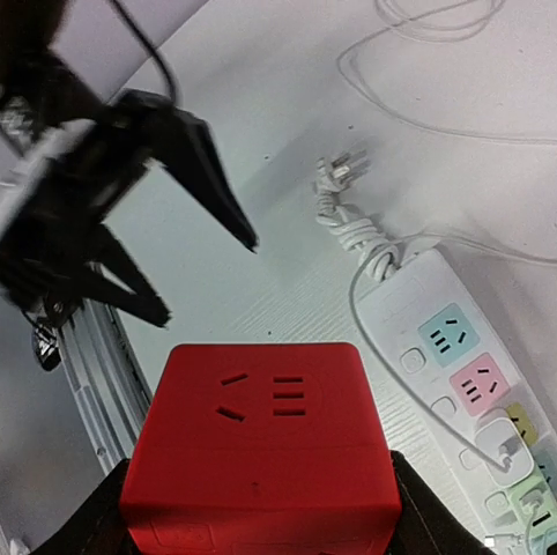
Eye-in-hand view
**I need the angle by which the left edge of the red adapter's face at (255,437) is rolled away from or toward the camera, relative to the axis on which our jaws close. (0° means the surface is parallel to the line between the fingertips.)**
0 degrees

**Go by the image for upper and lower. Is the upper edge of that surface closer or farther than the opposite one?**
farther

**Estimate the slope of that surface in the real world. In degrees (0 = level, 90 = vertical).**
59 degrees

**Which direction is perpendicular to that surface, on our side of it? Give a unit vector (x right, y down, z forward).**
[0.01, -0.91, -0.41]

